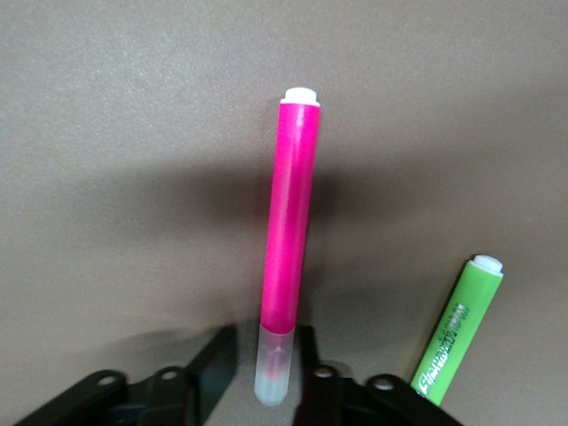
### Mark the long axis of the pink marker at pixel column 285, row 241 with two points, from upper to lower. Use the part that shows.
column 300, row 87 and column 270, row 405

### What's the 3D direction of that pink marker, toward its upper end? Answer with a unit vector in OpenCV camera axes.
x=0.09, y=-0.97, z=-0.20

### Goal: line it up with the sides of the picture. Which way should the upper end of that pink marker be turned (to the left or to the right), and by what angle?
turn it 6 deg to the left

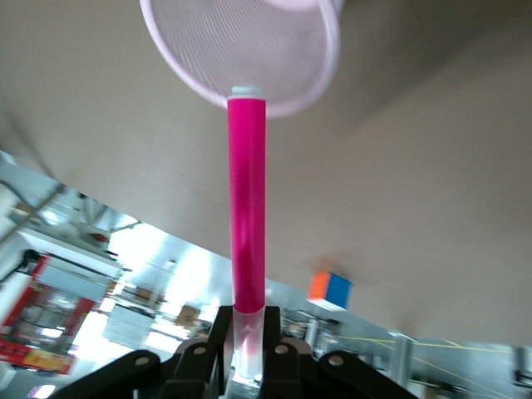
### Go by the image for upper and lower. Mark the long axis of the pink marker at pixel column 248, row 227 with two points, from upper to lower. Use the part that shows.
column 247, row 86 and column 249, row 377

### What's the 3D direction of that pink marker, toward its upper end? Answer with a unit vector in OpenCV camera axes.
x=0.01, y=-0.95, z=-0.30

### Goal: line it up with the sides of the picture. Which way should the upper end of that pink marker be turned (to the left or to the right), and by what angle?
0 deg

